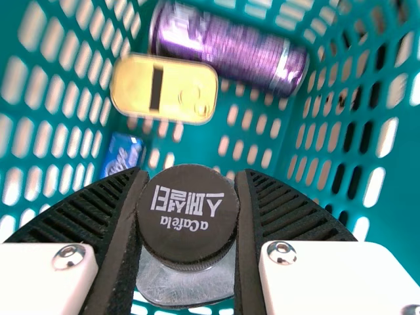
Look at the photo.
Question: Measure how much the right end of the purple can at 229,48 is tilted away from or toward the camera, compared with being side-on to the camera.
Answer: Away by 2°.

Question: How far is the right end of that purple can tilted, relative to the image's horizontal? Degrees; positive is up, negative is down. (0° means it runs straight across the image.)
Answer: -21

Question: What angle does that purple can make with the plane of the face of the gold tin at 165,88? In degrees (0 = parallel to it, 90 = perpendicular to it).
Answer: 0°.

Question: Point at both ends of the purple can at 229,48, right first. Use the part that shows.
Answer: 304,77 and 151,20

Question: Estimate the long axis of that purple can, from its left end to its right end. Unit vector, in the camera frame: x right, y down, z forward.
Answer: [0.94, 0.32, 0.09]

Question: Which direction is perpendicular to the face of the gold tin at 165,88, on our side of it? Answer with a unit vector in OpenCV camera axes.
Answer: [0.08, 0.07, -0.99]

